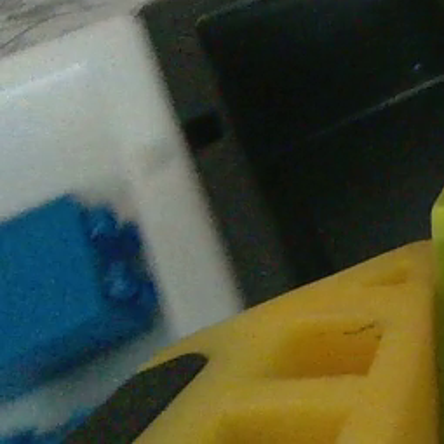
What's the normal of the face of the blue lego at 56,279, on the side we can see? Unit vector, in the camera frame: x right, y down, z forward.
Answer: x=-0.27, y=-0.26, z=-0.93
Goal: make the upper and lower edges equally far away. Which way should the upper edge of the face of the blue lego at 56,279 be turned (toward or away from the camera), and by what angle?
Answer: turn it 14° toward the camera
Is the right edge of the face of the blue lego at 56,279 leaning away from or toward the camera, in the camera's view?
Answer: toward
